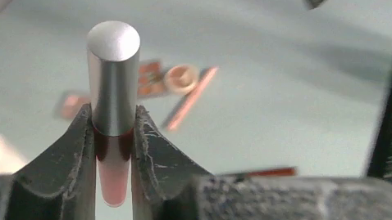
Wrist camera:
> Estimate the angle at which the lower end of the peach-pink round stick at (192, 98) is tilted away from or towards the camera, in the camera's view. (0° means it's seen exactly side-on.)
24° towards the camera
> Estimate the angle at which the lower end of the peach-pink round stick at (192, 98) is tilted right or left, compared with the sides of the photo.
36° left
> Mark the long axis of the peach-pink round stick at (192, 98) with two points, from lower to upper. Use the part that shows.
(169, 130) and (215, 66)
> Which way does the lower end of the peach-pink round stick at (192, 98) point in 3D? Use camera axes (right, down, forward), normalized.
[-0.53, 0.75, -0.38]
